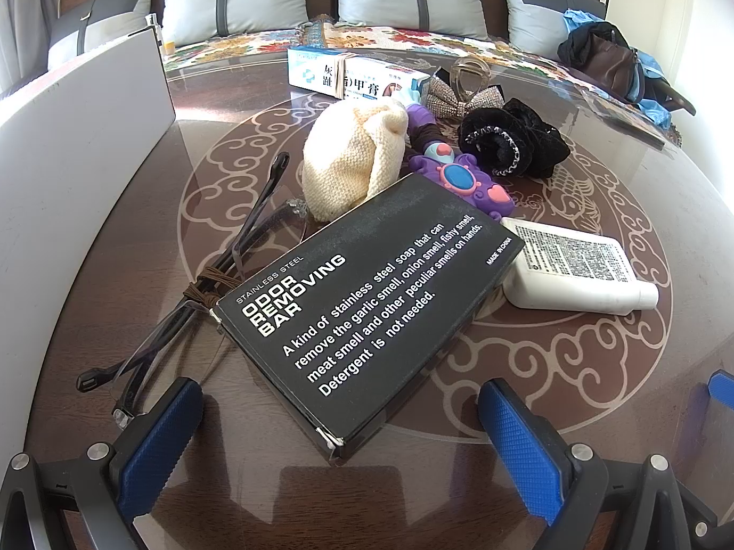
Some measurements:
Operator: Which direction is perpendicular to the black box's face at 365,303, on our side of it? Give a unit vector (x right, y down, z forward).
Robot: [0.07, -0.60, -0.80]
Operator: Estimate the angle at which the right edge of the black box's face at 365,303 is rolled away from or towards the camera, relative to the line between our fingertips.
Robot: 1 degree towards
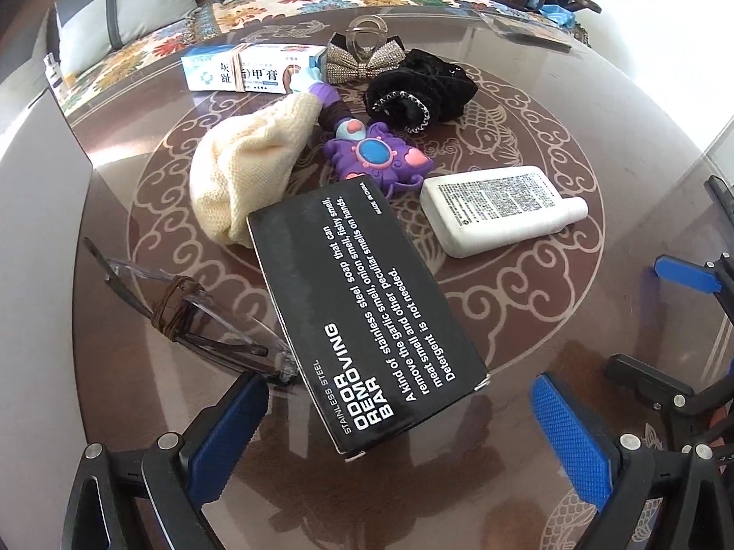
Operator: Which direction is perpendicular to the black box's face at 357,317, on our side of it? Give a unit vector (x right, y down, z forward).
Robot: [0.03, -0.44, -0.90]
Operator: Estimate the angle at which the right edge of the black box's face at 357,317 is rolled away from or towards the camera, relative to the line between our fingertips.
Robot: 6 degrees away
